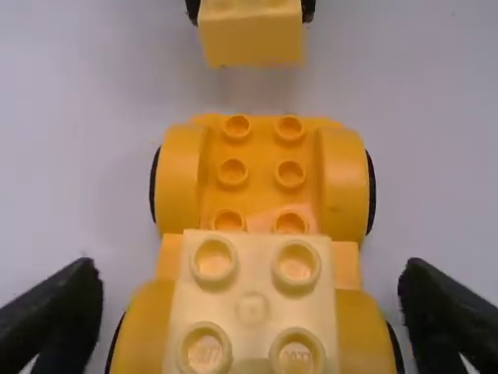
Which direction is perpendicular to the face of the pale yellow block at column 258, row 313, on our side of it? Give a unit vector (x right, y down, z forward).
x=-0.02, y=-0.50, z=-0.87
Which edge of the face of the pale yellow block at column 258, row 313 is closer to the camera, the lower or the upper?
the lower edge
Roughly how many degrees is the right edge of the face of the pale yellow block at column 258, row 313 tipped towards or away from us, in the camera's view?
0 degrees
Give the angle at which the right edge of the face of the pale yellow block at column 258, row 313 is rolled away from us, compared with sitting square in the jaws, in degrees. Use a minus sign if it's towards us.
-2
